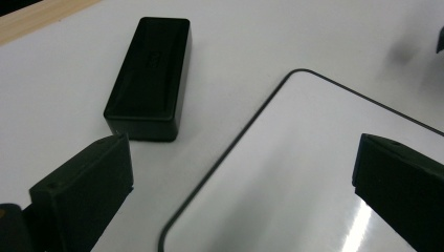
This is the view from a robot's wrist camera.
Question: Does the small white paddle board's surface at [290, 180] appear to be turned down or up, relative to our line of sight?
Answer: up

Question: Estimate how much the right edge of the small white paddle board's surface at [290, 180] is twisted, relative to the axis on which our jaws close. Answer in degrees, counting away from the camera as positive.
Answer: 2

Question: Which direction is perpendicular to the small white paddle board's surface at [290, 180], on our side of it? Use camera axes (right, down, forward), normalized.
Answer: [0.04, -0.55, -0.83]

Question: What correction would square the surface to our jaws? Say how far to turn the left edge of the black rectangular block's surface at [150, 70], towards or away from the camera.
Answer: turn it 2 degrees away from the camera

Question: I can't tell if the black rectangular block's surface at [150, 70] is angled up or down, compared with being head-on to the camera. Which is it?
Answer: up

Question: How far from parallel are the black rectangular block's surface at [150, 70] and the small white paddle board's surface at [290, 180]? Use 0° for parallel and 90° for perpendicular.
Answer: 1 degree

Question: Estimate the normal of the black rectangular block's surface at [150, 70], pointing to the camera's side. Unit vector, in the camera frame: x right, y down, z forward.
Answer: [0.04, -0.53, -0.85]

